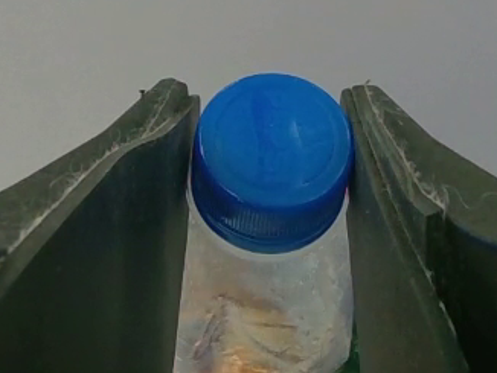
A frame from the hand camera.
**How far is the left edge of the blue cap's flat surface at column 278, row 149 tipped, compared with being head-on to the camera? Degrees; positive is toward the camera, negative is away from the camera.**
6

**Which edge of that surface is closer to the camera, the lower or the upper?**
the lower edge

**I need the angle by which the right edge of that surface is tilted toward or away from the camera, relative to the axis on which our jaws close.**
away from the camera by 5 deg

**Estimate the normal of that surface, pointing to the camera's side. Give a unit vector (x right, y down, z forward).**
[0.05, -0.36, -0.93]

